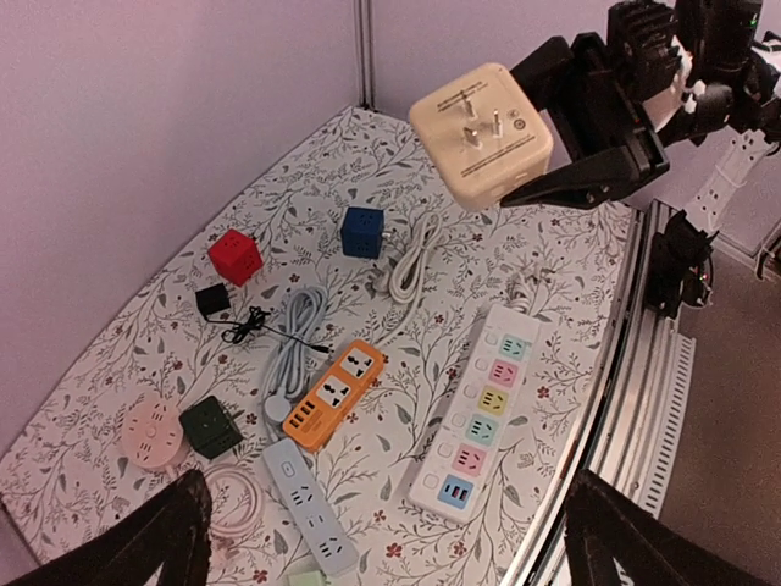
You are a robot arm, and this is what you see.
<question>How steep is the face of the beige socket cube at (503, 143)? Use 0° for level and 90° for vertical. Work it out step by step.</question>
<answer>Normal (right, down, forward): [-0.26, 0.04, -0.97]
Up: [0.00, -0.57, -0.82]
Result: 40 degrees</answer>
